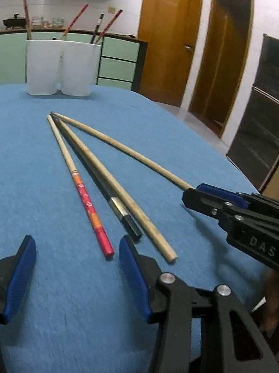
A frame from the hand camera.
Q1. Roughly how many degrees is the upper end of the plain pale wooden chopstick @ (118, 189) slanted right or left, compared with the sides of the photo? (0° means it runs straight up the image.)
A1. 40 degrees left

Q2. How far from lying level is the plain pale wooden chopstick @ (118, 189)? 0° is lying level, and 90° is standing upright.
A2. 1 degree

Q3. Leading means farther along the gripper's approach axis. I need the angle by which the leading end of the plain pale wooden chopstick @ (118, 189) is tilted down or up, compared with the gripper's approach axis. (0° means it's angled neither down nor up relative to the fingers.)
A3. 29 degrees up

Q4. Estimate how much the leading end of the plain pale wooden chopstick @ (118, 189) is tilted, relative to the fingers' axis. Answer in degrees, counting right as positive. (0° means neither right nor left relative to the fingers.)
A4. -27

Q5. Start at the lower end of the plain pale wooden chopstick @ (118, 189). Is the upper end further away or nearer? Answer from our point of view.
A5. Further away

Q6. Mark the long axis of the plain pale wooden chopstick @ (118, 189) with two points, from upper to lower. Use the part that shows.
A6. (58, 121) and (174, 260)

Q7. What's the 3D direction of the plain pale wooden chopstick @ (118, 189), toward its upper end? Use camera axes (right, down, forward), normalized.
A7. x=-0.59, y=-0.62, z=0.51

